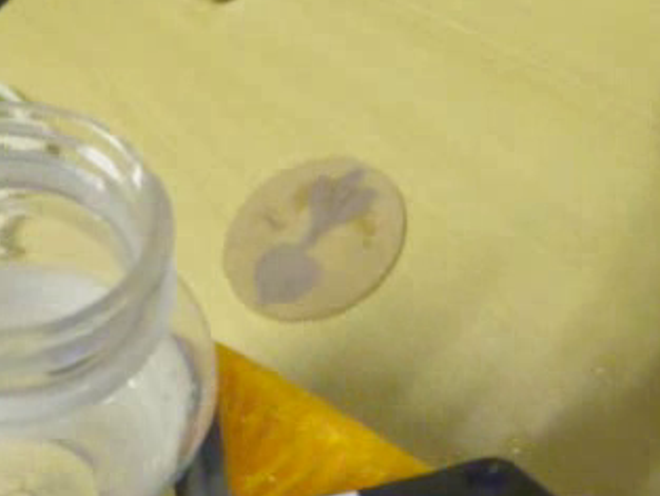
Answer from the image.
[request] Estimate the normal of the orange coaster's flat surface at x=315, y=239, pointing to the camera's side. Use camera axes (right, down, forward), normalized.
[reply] [-0.25, -0.42, -0.87]
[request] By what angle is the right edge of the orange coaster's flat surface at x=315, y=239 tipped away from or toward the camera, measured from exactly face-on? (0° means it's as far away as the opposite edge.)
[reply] toward the camera by 17°
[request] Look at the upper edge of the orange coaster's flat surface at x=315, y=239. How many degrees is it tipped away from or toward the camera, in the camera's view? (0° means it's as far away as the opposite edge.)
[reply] away from the camera by 27°
